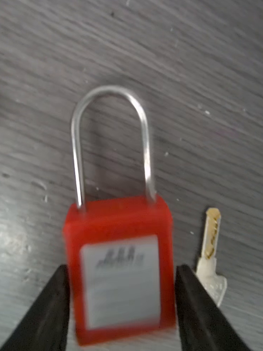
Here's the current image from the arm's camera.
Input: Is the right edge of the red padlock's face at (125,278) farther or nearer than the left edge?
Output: Farther
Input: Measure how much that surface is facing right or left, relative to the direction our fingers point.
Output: 7° right
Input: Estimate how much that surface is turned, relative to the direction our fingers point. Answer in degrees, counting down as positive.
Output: -23
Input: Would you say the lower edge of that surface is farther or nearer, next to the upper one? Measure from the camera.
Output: Farther
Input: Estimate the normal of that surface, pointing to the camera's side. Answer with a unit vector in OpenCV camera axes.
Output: [0.15, 0.21, -0.97]
